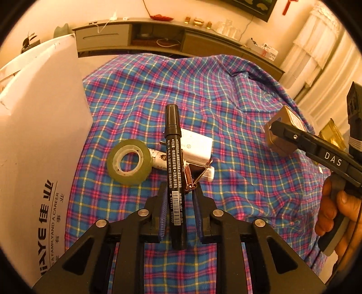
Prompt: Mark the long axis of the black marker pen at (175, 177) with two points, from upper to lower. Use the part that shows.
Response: (171, 103) and (179, 250)

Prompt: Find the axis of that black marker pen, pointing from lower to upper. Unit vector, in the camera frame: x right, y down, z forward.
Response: [-0.06, -0.92, 0.39]

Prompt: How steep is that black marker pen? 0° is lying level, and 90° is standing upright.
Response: 9°.

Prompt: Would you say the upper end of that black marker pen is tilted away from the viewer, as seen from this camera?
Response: Yes.

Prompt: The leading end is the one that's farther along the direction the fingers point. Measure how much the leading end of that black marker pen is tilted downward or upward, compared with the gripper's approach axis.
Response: Up by 53°.

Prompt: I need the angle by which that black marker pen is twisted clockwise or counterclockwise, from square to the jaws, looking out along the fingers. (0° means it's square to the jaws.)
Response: CCW by 4°.

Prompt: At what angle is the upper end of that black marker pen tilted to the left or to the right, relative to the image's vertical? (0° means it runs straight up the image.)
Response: Left by 3°.

